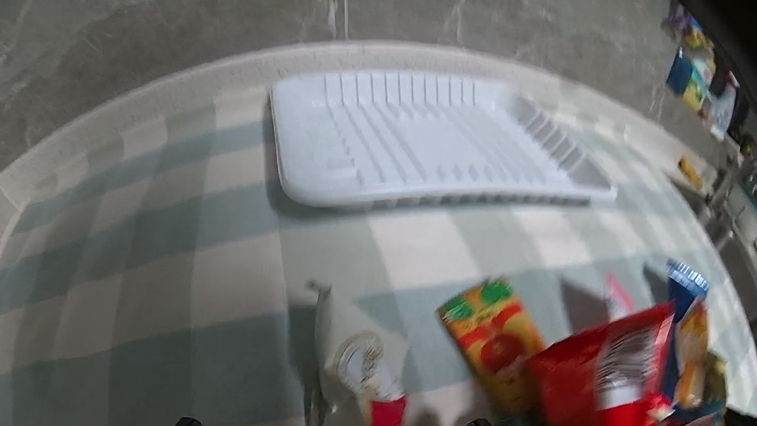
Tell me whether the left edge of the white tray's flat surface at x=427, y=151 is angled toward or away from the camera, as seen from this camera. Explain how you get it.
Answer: Normal (right, down, forward): x=0.09, y=-0.71, z=-0.70
Result: Toward the camera.
